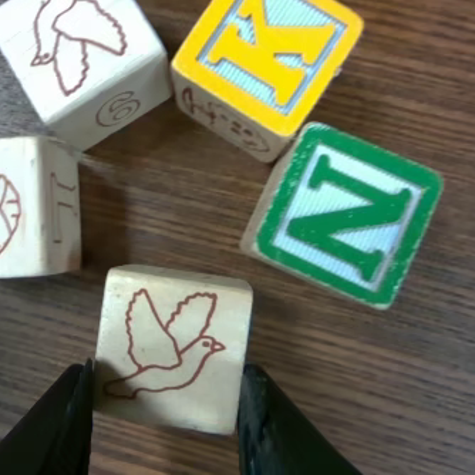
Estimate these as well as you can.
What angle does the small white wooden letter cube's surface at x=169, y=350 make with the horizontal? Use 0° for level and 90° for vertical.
2 degrees

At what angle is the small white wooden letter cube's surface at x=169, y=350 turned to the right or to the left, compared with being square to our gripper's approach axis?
6 degrees left

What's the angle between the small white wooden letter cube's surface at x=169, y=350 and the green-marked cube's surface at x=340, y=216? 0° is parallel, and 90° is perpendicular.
1 degree

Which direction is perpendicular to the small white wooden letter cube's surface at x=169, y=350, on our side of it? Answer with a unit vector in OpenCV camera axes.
(0.05, 0.00, -1.00)

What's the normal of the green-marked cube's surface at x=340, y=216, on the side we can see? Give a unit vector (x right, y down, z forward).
(0.06, -0.02, -1.00)

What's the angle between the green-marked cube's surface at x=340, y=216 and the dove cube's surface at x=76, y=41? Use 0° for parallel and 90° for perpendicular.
0 degrees

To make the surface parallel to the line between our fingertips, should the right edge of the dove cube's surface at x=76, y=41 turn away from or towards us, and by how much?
Turn it 5 degrees away from us

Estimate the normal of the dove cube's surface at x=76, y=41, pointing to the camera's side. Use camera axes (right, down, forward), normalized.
(0.06, -0.02, -1.00)

